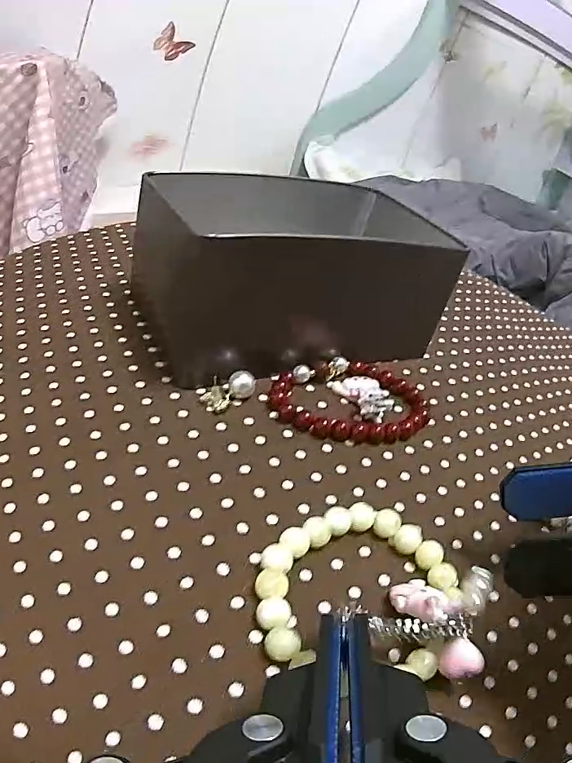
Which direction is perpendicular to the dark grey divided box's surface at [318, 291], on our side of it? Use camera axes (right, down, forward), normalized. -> [0.46, 0.60, -0.65]
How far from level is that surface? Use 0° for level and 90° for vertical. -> 89 degrees
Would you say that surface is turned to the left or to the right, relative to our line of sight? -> Right
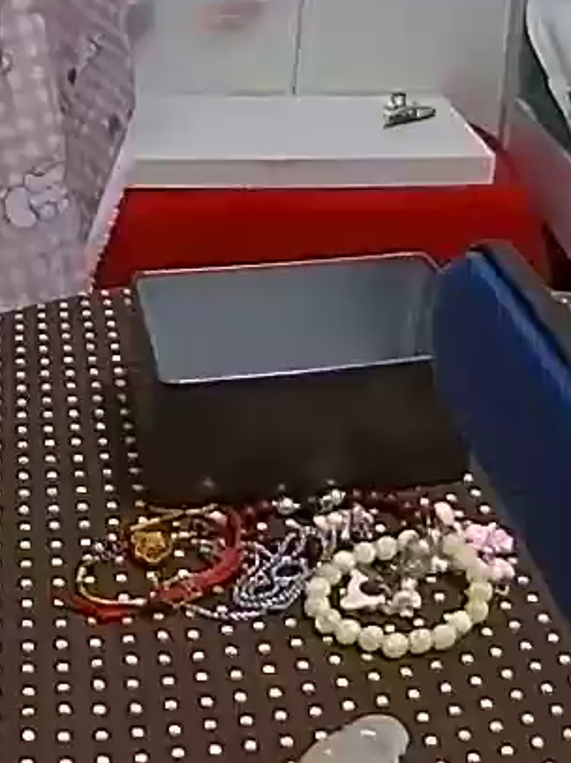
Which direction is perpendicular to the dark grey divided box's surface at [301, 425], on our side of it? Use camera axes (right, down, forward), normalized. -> [0.25, 0.51, -0.82]
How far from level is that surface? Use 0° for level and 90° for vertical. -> 89 degrees
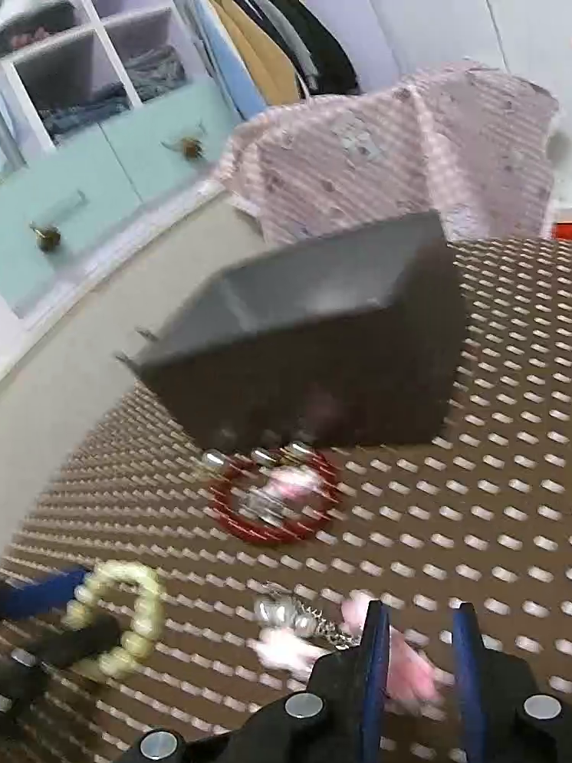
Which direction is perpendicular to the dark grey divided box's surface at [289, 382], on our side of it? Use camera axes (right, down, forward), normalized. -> [-0.37, 0.65, -0.66]
